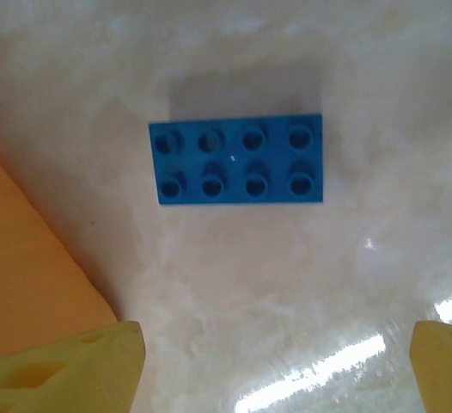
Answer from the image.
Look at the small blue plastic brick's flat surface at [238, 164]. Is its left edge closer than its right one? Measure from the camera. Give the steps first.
Normal (right, down, forward): x=-0.25, y=0.22, z=-0.94
Result: No

